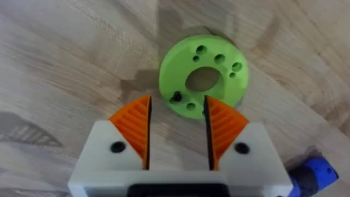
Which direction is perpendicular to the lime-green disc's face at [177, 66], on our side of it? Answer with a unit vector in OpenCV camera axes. x=0.05, y=0.53, z=-0.85
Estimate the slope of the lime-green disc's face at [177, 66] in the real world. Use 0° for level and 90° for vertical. 1 degree.
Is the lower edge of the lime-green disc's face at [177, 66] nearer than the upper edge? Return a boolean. False
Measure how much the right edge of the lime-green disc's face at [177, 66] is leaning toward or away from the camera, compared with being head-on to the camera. Away from the camera by 4 degrees.
